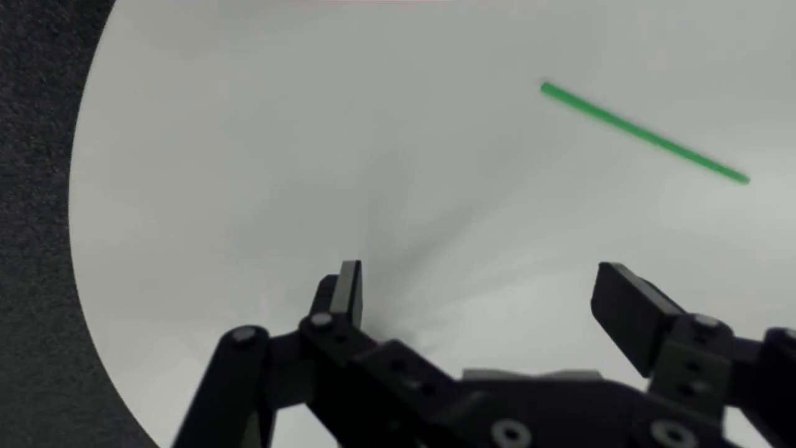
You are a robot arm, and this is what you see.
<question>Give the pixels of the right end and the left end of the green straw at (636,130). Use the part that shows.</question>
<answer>(749,182) and (541,86)</answer>
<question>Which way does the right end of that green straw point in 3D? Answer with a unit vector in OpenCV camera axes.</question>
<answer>[0.92, 0.31, 0.26]</answer>
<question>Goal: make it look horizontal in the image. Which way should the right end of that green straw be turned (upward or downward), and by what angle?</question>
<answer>Turn it up by 25°</answer>
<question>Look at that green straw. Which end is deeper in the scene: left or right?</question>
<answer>Right</answer>
